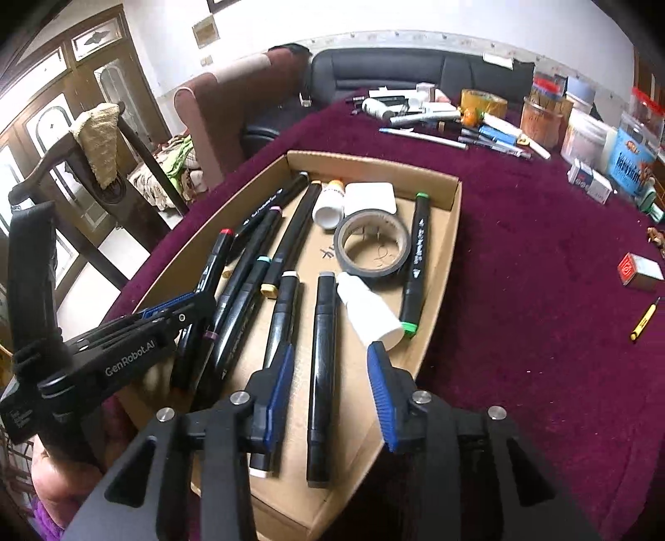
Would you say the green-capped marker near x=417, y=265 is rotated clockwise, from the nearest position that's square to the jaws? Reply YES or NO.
YES

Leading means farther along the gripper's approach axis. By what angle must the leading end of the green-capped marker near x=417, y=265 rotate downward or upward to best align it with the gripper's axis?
turn it 44 deg down

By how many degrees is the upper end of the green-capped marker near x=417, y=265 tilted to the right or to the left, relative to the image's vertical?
6 deg right

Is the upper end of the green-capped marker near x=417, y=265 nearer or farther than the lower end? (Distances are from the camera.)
farther

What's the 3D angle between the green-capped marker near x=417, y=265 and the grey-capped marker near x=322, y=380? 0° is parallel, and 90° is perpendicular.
15 deg

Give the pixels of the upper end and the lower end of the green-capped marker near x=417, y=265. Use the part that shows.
x=422, y=193 and x=407, y=337

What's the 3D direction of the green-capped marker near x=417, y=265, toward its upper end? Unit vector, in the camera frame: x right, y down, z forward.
x=0.28, y=-0.80, z=0.54

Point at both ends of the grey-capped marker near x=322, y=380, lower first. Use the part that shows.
x=317, y=488 and x=327, y=271

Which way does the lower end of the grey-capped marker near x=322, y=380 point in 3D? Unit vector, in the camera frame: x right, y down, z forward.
x=-0.03, y=0.81, z=-0.59

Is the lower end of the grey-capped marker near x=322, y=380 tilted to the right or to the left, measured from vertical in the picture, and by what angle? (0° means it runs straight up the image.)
2 deg left

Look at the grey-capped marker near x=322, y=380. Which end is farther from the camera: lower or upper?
upper

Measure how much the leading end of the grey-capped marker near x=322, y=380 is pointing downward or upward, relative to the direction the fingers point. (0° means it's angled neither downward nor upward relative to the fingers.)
41 deg up

